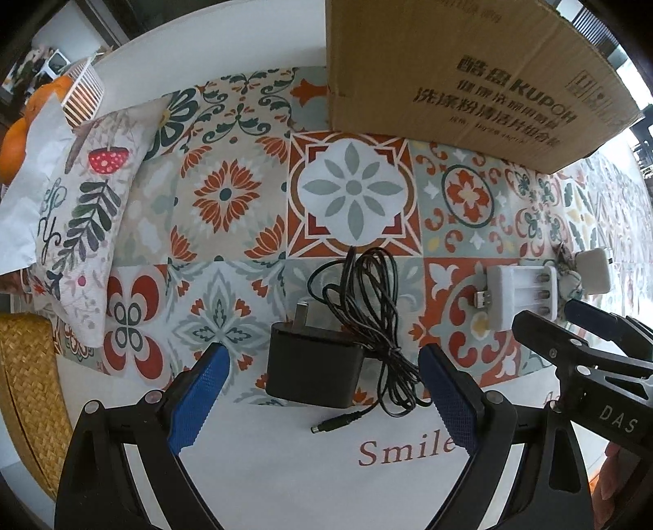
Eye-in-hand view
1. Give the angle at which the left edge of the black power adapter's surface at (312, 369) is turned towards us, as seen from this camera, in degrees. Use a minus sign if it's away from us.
-5
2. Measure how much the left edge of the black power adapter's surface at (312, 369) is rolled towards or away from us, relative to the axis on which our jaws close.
3 degrees away from us
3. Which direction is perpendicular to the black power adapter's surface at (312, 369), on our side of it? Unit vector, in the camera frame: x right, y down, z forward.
(-0.02, -0.03, -1.00)
